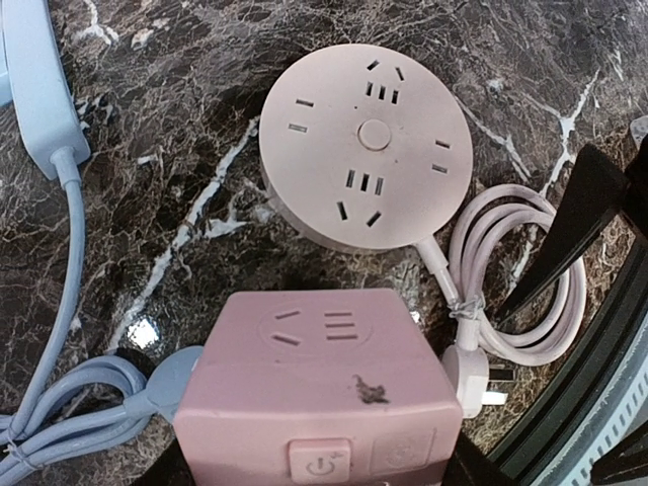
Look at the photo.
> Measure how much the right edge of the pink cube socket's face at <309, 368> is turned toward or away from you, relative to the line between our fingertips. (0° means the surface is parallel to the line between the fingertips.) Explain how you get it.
Normal (right, down, forward): x=0.00, y=-0.96, z=-0.29
Line between the fingertips: x=1.00, y=-0.02, z=0.01
Result: Away by 1°.
